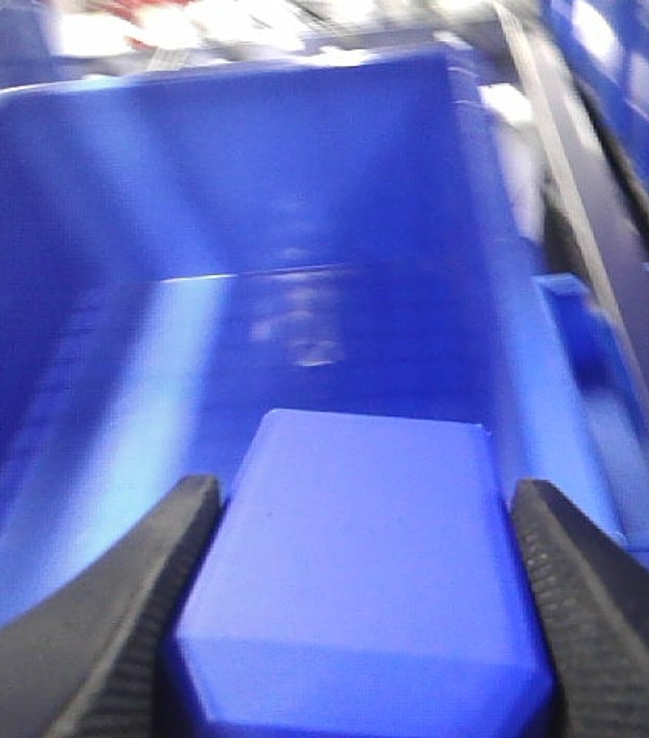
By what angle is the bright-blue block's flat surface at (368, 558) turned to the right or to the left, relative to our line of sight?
7 deg to the right
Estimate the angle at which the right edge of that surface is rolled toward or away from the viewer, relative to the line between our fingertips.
3 deg away from the viewer
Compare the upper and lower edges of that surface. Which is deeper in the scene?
The upper edge
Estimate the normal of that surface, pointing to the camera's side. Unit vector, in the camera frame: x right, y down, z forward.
(0.05, -0.90, -0.43)
